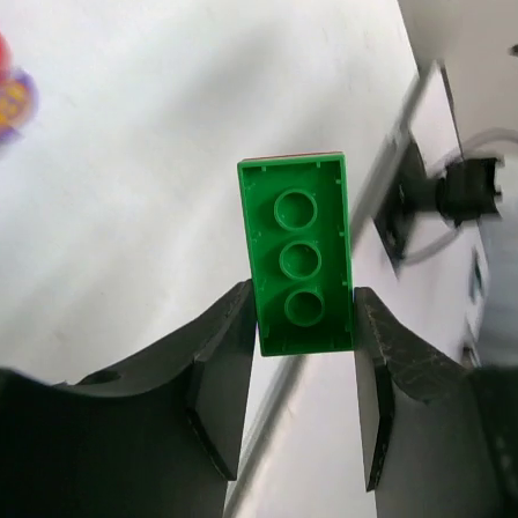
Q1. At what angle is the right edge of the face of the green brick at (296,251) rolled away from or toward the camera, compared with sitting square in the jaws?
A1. 3 deg away

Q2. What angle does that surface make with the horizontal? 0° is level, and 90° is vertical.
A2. 56 deg

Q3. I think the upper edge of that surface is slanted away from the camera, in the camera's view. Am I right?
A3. no

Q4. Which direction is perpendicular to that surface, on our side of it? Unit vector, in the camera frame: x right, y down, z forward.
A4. [-0.09, 0.25, -0.96]

